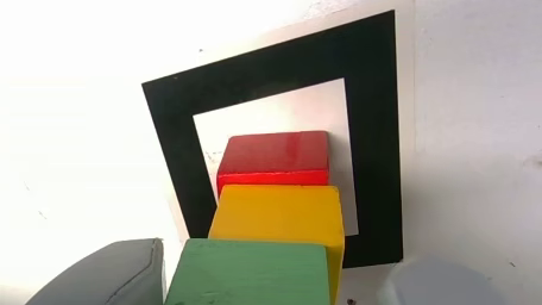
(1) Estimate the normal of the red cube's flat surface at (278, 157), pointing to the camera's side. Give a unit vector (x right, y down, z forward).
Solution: x=-0.05, y=-0.93, z=-0.37
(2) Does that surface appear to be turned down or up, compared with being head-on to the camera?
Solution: Up
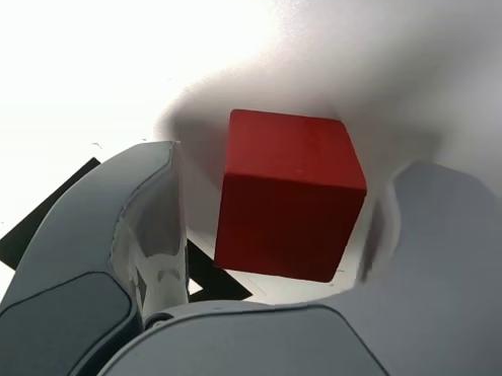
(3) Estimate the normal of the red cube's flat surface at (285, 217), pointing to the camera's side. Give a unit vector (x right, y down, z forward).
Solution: x=-0.01, y=0.55, z=-0.83
